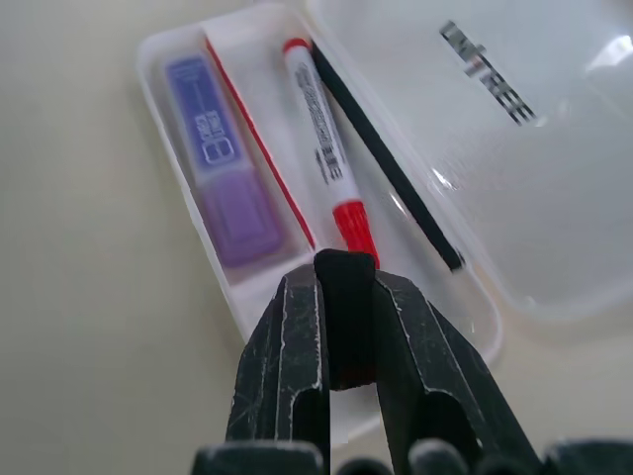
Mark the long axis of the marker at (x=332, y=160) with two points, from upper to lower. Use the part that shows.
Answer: (x=292, y=38) and (x=368, y=270)
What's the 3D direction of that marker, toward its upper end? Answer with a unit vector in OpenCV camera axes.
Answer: (-0.26, -0.91, 0.33)
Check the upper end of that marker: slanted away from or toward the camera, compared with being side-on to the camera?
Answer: Away
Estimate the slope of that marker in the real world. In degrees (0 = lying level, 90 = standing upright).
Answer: 1°
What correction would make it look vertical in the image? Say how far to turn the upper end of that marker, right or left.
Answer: Turn it right by 18°
